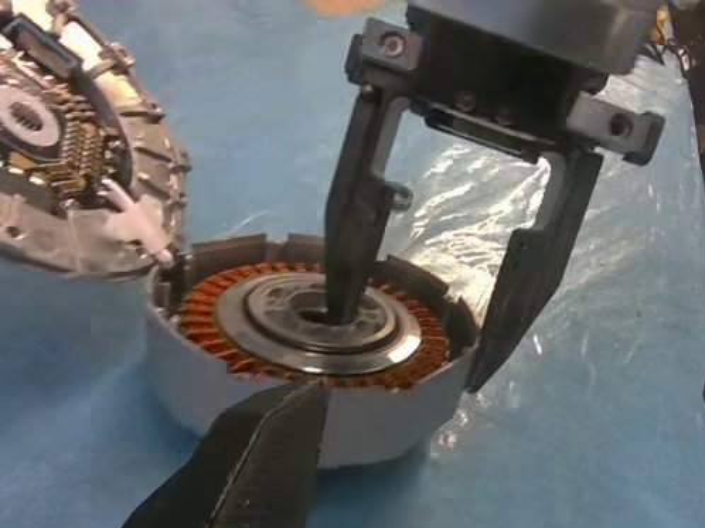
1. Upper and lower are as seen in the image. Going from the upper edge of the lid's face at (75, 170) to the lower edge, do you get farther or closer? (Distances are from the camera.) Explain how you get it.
Normal (right, down, forward): [0.54, -0.49, -0.68]
Result: closer
